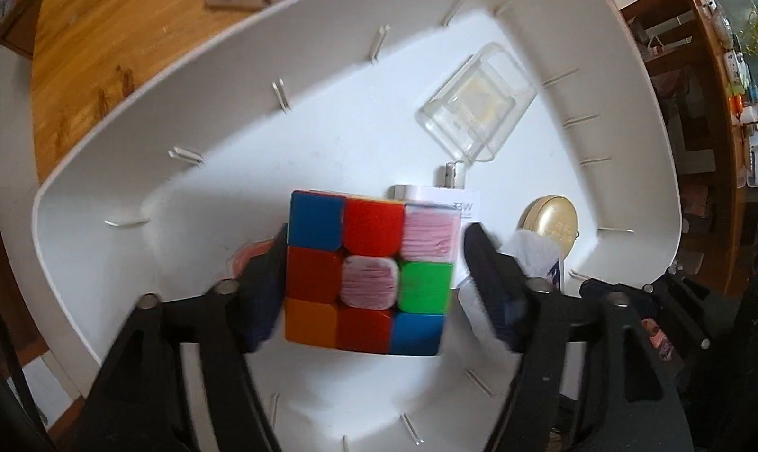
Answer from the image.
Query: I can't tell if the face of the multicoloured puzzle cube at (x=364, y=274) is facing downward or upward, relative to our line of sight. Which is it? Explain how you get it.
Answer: Normal (right, down, forward): [-0.02, 0.14, -0.99]
Result: down
